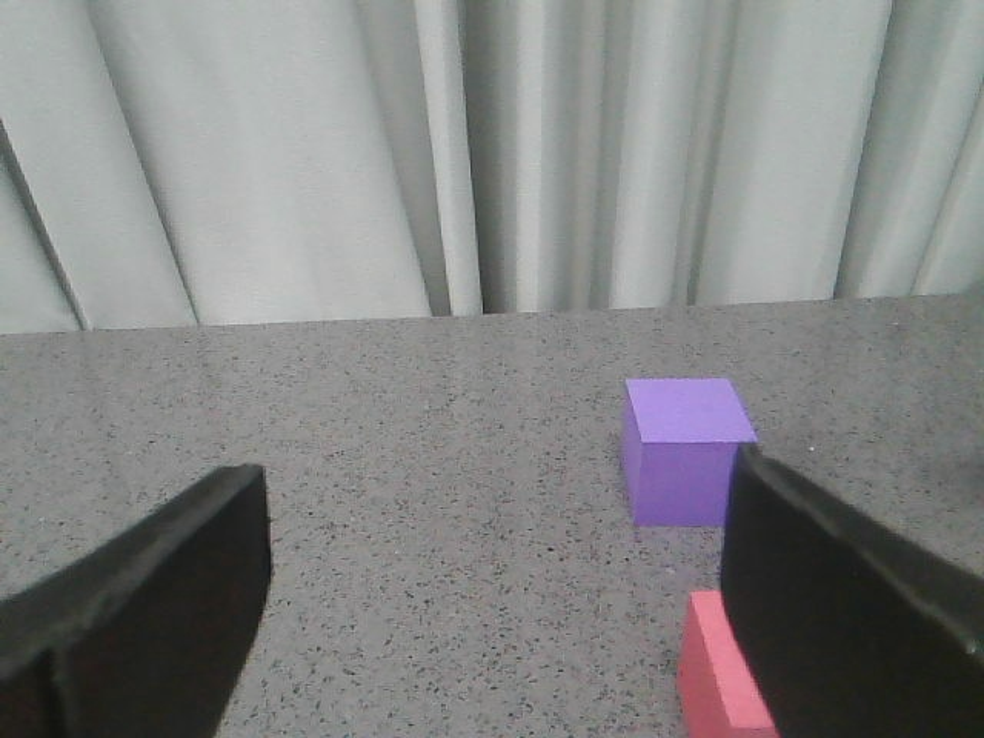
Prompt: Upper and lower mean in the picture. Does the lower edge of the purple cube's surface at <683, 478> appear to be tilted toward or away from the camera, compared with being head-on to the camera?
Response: Away.

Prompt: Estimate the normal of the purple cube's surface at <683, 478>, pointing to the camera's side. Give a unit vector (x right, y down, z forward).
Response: (-0.04, 0.53, -0.85)

